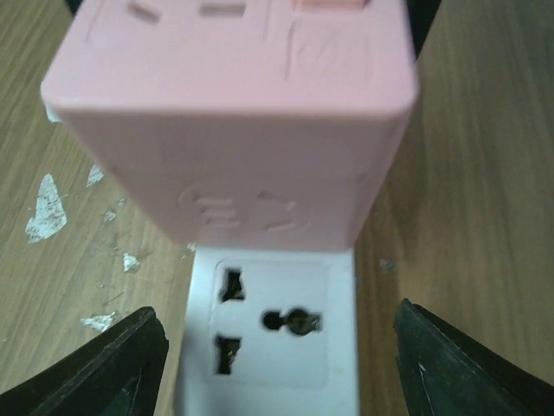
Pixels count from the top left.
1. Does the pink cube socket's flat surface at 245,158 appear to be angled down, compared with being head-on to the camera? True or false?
True.
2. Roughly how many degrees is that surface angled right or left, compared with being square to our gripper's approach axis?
Left by 5 degrees.
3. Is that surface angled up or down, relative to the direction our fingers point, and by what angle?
Down by 37 degrees.
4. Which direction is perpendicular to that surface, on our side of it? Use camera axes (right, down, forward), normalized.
x=-0.06, y=0.89, z=-0.45
